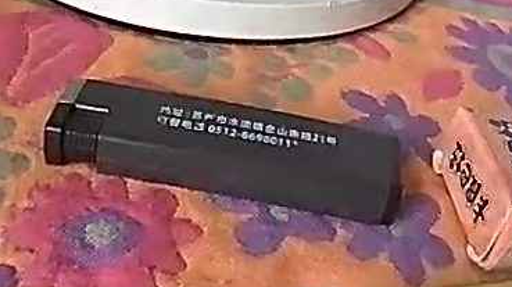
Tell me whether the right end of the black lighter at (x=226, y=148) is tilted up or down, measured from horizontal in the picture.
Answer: down
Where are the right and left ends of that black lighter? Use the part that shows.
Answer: (x=405, y=188) and (x=46, y=114)
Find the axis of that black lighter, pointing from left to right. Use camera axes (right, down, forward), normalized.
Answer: x=0.98, y=0.21, z=0.01
